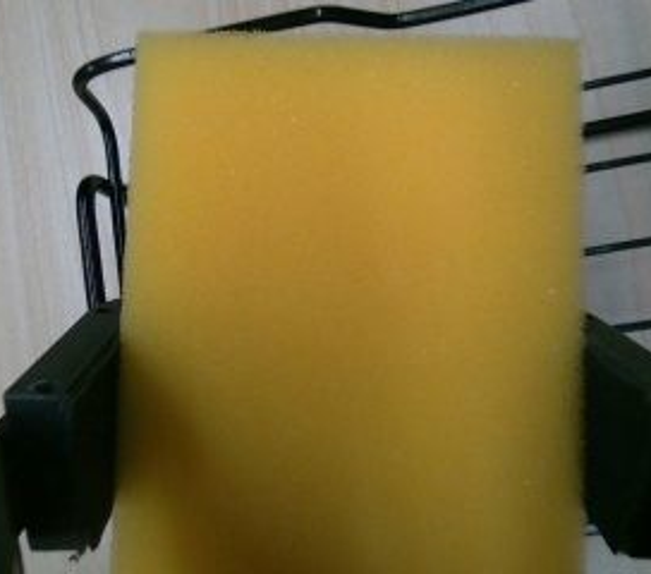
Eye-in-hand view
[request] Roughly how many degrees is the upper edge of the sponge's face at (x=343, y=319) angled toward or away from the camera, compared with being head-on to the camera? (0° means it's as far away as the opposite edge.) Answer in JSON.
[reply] {"direction": "toward", "degrees": 3}
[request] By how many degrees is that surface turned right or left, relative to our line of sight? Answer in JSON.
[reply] {"direction": "right", "degrees": 5}
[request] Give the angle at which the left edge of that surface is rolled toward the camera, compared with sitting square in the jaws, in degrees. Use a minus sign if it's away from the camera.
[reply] -2
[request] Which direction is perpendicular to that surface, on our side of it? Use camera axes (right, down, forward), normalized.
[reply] x=0.06, y=0.00, z=-1.00
